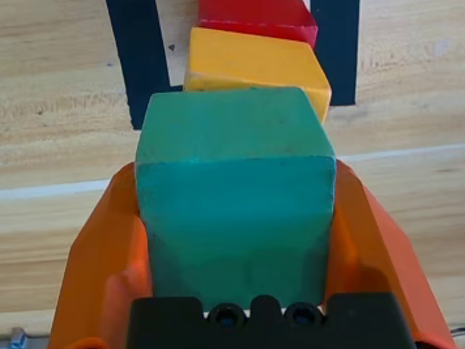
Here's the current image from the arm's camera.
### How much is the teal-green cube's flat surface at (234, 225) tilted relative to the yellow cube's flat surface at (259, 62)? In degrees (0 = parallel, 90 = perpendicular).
79°.

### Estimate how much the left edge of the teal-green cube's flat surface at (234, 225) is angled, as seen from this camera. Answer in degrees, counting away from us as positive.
-4

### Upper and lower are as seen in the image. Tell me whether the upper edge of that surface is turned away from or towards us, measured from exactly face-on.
Towards us.

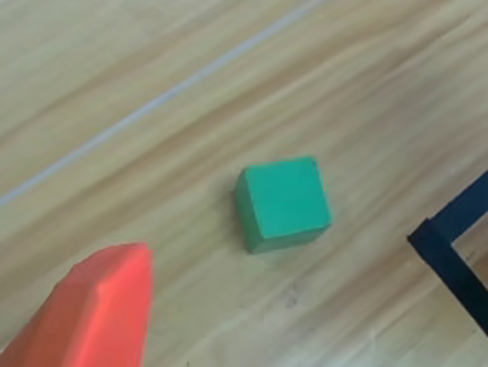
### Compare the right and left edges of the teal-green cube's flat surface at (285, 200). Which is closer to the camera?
The left edge.

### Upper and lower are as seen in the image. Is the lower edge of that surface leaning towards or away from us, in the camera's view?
Towards us.

